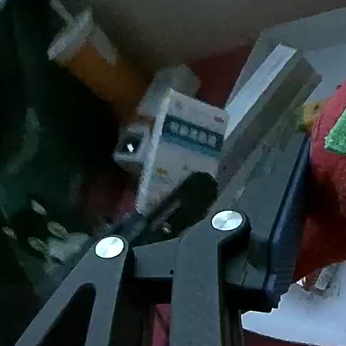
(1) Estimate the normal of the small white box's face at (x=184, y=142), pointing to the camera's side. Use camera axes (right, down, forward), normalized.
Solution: x=0.19, y=0.11, z=-0.98
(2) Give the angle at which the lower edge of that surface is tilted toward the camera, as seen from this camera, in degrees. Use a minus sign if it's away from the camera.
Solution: -2
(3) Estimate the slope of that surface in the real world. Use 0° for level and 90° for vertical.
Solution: 71 deg.
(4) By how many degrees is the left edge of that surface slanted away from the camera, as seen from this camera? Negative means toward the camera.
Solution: -13
